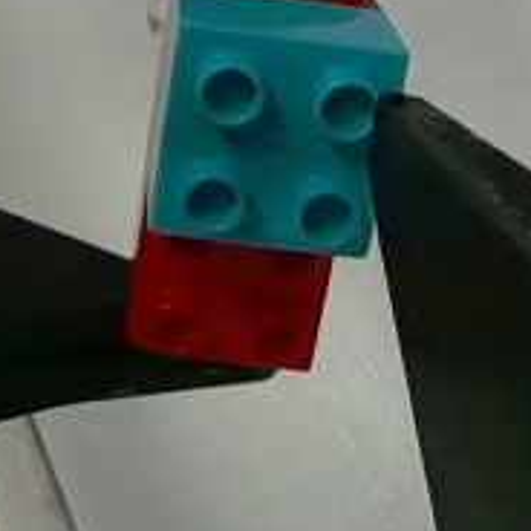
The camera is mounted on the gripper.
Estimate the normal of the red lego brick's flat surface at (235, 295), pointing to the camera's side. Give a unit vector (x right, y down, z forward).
(0.03, 0.39, -0.92)
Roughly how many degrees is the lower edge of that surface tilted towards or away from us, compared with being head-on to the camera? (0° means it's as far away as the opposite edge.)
Away by 24 degrees
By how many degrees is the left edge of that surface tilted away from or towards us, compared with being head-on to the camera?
0 degrees
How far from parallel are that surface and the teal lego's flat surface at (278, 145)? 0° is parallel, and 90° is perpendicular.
6 degrees
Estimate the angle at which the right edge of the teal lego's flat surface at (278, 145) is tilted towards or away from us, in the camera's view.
Away by 3 degrees
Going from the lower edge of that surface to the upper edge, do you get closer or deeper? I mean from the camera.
Closer
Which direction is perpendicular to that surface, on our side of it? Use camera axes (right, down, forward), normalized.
(0.03, 0.48, -0.88)
